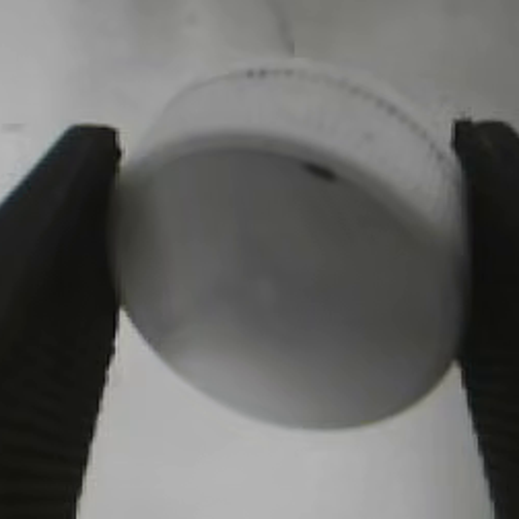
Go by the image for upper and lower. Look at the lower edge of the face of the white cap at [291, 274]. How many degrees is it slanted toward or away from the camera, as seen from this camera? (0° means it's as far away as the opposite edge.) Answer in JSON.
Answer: {"direction": "away", "degrees": 33}
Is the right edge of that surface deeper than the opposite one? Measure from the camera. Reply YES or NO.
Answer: NO
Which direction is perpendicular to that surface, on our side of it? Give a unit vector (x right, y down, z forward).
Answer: [-0.25, 0.52, -0.82]
